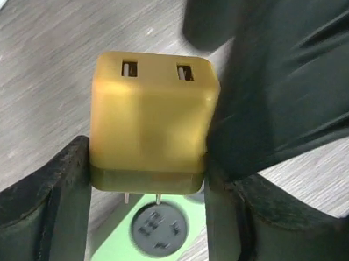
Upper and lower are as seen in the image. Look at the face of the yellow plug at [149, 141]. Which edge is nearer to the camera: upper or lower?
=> upper
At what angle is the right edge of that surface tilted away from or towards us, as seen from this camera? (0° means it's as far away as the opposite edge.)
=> 0°
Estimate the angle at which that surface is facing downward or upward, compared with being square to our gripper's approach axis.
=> 20° up
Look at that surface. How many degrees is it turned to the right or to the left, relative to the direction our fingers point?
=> 1° right
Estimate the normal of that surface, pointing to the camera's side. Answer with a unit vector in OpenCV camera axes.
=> [0.06, 0.57, -0.82]
